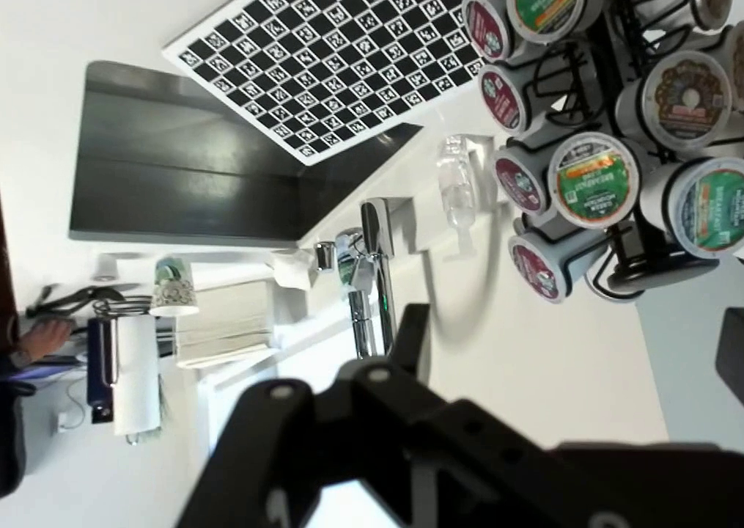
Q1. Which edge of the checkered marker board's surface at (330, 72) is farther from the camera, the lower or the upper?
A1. lower

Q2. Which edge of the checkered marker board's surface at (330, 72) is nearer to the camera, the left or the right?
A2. right

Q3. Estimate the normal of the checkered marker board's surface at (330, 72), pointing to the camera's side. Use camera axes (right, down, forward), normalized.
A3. (-0.08, 0.85, -0.51)

